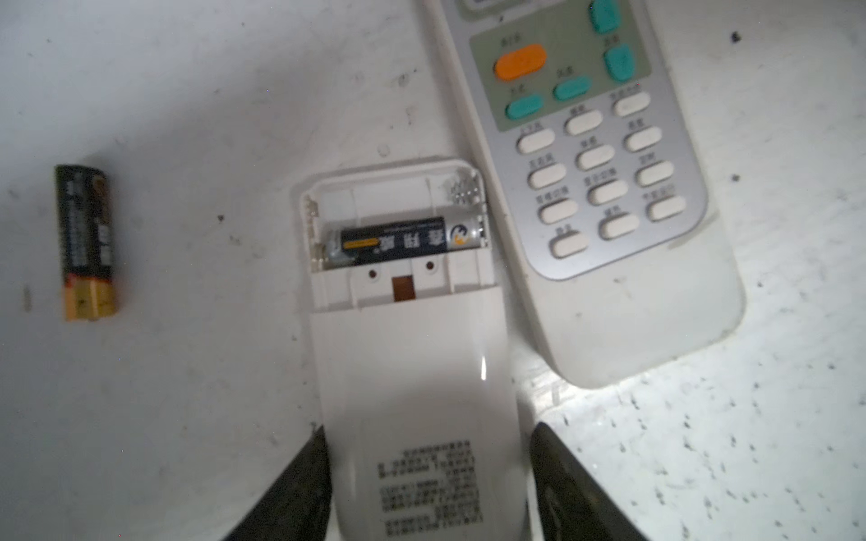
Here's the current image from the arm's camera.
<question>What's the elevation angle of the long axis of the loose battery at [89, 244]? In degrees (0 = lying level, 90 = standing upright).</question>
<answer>3 deg</answer>
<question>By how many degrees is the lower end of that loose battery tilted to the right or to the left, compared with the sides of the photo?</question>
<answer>1 deg right</answer>
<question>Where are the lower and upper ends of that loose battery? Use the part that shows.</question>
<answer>[90, 320] and [88, 166]</answer>
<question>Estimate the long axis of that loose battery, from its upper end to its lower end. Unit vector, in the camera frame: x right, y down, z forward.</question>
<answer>(0.02, 1.00, 0.02)</answer>
